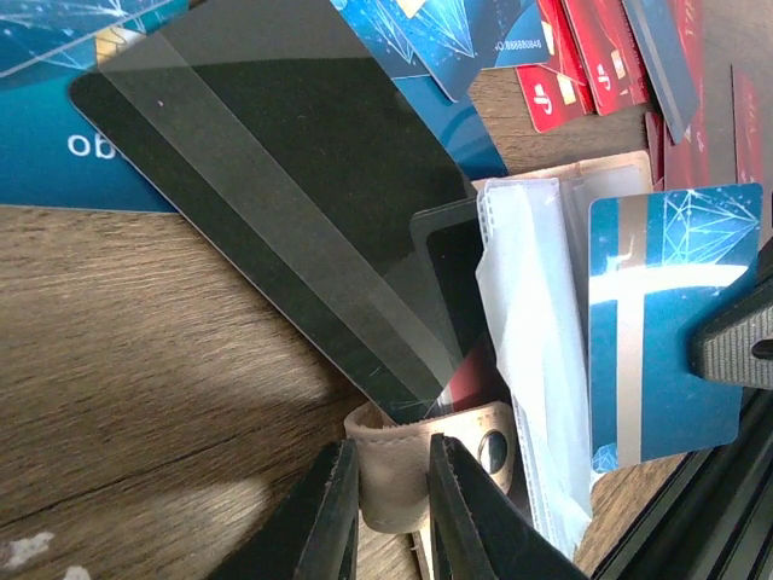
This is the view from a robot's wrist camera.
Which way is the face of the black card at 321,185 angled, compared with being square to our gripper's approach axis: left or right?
Right.

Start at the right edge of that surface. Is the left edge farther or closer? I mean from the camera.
Closer.

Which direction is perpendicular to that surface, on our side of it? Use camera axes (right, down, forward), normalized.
x=0.55, y=-0.07, z=-0.83

